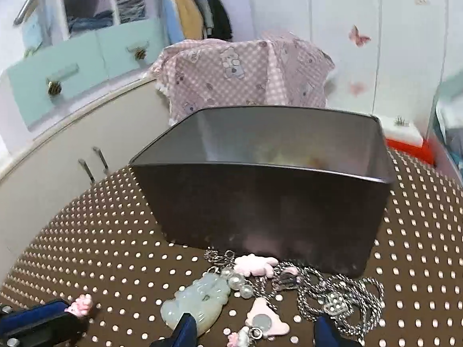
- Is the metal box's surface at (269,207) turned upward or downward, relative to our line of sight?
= downward
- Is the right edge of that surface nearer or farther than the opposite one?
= nearer
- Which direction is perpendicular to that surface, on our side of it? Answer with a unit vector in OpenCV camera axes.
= x=-0.38, y=0.52, z=-0.76
